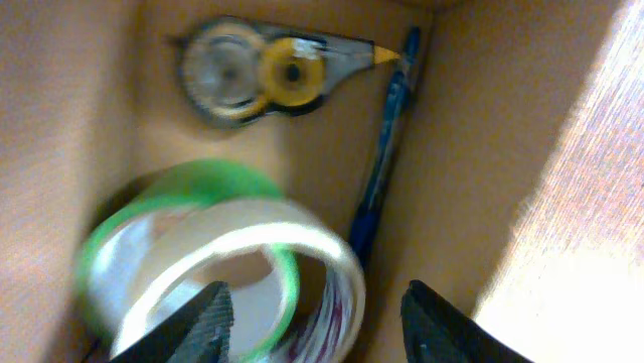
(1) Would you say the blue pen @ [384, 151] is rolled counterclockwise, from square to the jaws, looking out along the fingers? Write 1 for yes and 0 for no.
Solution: 0
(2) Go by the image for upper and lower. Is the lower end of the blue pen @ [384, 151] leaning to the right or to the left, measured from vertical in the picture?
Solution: left
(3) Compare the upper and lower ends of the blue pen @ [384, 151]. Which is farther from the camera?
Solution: lower
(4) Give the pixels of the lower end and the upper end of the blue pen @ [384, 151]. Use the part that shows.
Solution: [356, 264] and [414, 27]
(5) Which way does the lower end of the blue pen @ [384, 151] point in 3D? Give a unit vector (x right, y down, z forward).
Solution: (-0.18, 0.93, 0.32)
